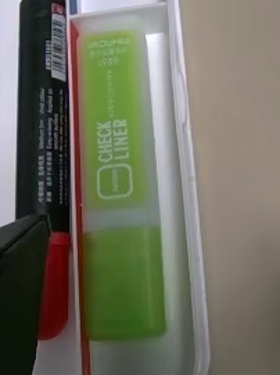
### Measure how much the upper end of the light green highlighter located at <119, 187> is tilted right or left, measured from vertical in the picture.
Left by 2 degrees

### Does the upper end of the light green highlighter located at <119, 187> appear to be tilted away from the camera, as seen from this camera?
Yes

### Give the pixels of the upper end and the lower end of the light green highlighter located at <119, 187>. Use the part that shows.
<112, 31> and <125, 339>

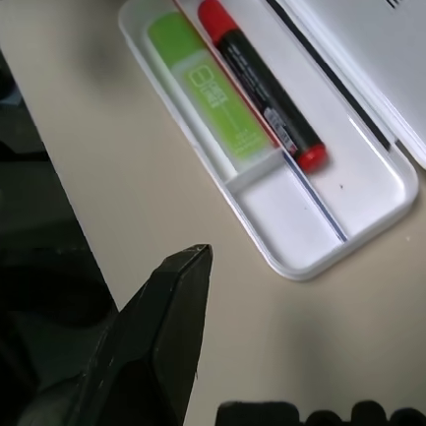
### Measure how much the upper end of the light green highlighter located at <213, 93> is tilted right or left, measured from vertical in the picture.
Left by 34 degrees

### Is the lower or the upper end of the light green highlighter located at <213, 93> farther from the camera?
Upper

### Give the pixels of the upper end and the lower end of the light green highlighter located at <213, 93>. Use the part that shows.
<161, 17> and <257, 159>

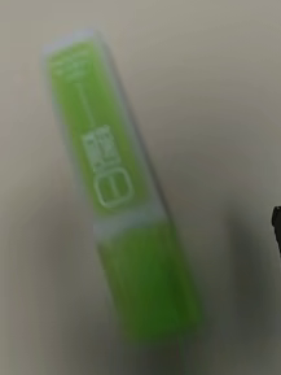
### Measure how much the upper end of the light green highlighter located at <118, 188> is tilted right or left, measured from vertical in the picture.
Left by 19 degrees

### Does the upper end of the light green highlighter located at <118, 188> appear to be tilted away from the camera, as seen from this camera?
Yes

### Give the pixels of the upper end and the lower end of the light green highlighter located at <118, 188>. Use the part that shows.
<67, 36> and <168, 337>

